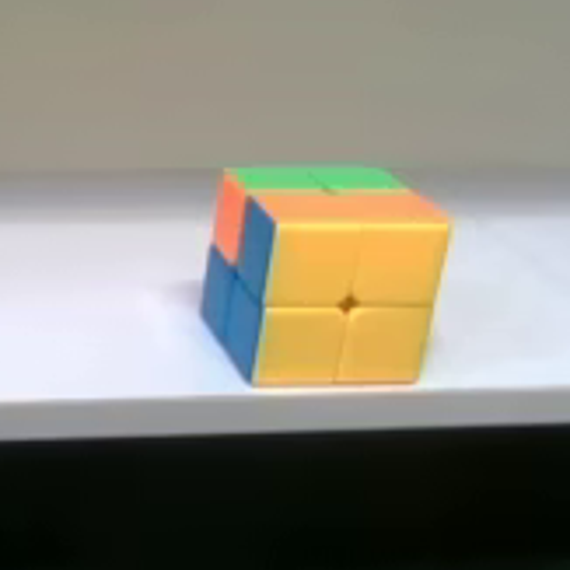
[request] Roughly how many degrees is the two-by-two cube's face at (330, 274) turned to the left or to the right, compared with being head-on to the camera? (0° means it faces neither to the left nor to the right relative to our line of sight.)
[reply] To the right by 20 deg
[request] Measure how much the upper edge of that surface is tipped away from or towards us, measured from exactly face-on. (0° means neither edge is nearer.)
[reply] Towards us by 25 deg
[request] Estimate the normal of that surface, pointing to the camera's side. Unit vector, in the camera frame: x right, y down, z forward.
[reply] [0.28, 0.41, -0.87]
